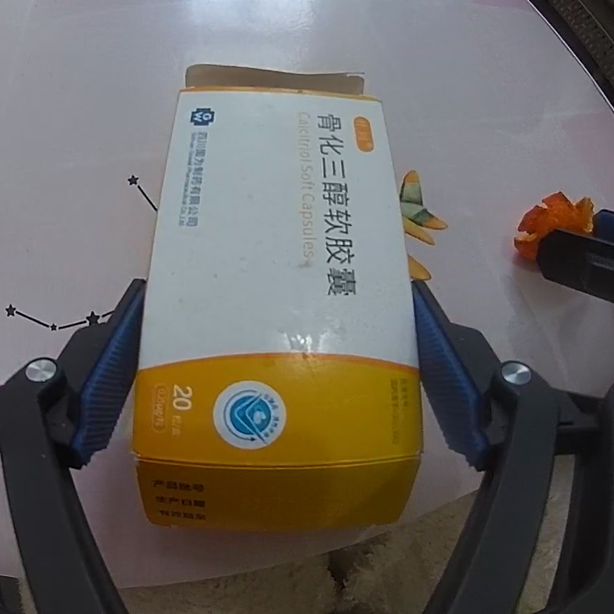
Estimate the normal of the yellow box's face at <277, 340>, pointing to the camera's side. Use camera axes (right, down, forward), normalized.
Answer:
(0.12, -0.32, -0.94)
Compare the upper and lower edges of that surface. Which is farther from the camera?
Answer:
Upper.
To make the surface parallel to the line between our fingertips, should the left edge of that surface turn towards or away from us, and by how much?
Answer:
Turn it 2 degrees away from us.
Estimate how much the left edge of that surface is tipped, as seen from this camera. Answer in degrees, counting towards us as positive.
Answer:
3
